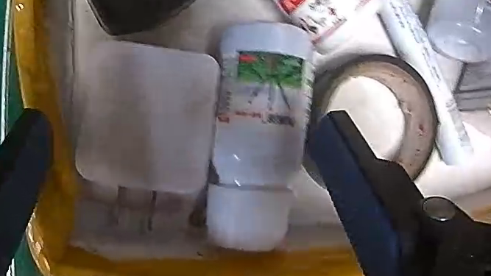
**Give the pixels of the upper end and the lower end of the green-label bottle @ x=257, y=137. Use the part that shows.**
x=269, y=21 and x=241, y=251

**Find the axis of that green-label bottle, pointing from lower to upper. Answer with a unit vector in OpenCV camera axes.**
(0.11, -0.99, -0.07)

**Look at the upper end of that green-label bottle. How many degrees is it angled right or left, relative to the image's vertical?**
Right by 7 degrees.

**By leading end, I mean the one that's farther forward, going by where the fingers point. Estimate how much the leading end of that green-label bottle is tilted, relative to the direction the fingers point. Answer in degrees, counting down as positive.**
-62

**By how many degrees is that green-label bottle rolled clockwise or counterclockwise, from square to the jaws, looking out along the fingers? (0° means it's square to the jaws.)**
Clockwise by 8 degrees.

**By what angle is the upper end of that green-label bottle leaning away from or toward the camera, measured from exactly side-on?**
Toward by 4 degrees.

